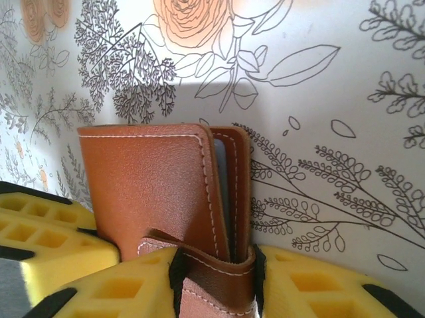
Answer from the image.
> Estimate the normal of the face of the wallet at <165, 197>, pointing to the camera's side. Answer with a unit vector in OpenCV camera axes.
x=-0.54, y=0.29, z=-0.79
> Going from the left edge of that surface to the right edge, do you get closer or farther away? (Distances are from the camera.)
closer
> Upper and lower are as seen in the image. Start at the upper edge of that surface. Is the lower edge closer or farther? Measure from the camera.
farther
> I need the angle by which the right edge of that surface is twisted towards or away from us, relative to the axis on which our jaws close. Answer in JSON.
{"direction": "towards", "degrees": 33}
